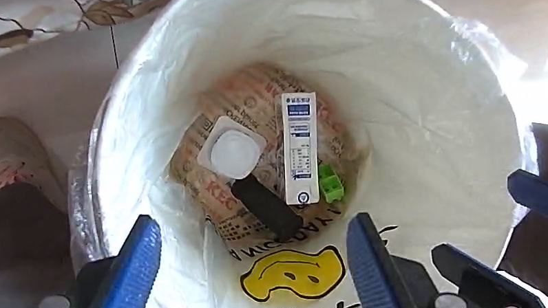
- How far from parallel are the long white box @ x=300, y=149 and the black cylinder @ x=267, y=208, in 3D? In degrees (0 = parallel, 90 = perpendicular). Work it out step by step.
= Ends: upper x=297, y=92; lower x=302, y=205
Axis, lower to upper (right, down, forward): x=-0.05, y=-1.00, z=-0.02
Other ends: right x=299, y=236; left x=236, y=178
Other axis, left to right: x=0.73, y=0.66, z=-0.19
Result: 47°
